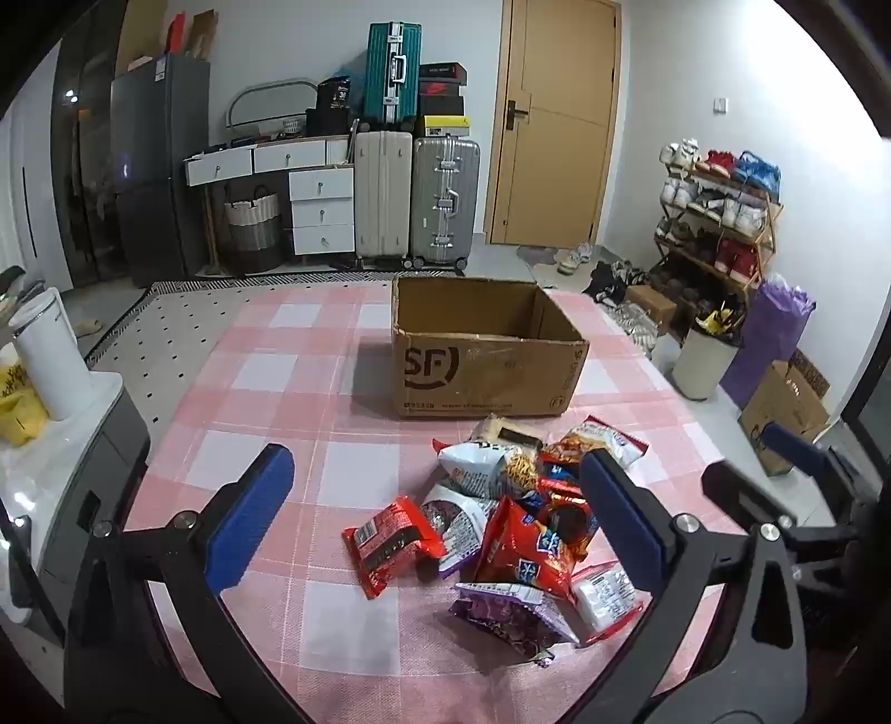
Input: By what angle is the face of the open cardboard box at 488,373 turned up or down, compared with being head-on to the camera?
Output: 38 degrees down
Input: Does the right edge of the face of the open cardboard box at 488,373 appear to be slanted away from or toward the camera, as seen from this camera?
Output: away
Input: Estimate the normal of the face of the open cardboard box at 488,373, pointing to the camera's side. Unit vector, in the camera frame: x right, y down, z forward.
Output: [0.09, 0.59, -0.81]
